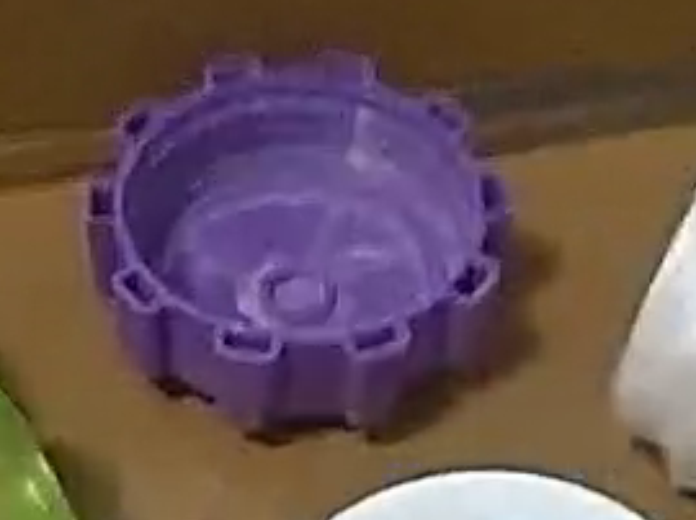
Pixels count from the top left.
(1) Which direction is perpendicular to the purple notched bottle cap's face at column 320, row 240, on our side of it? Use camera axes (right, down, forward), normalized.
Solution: x=-0.04, y=-0.59, z=-0.81
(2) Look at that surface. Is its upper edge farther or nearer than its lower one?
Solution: farther
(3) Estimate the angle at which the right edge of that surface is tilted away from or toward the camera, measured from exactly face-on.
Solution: toward by 4°
